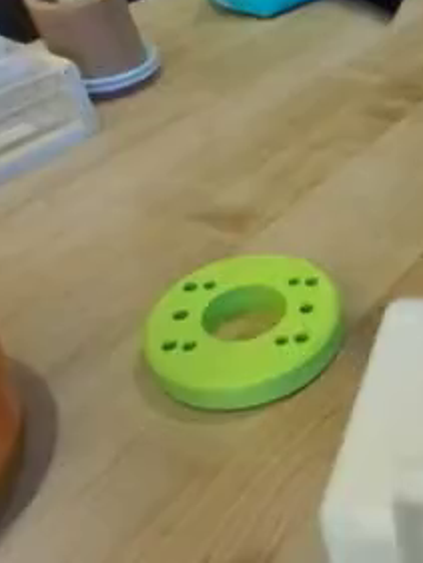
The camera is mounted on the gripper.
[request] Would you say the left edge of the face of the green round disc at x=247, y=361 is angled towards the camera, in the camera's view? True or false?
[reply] False
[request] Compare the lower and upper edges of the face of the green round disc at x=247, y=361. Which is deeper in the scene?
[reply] Upper
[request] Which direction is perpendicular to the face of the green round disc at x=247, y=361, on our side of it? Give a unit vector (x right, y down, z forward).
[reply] (-0.22, -0.72, -0.66)
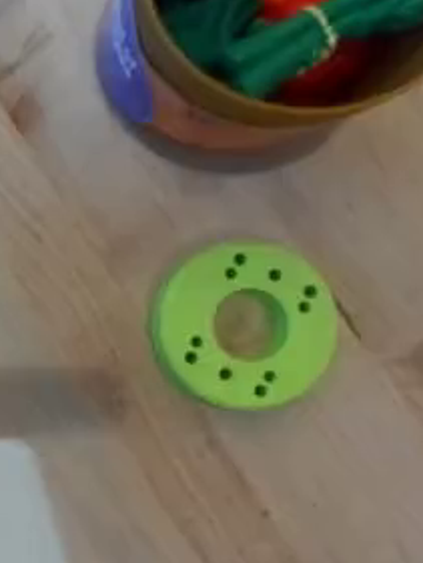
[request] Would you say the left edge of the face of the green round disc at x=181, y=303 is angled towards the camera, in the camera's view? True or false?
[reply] True
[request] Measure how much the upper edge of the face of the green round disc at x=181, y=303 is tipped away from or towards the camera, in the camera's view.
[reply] Away by 5°
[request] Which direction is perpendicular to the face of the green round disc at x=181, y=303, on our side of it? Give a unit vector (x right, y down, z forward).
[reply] (0.38, -0.11, -0.92)
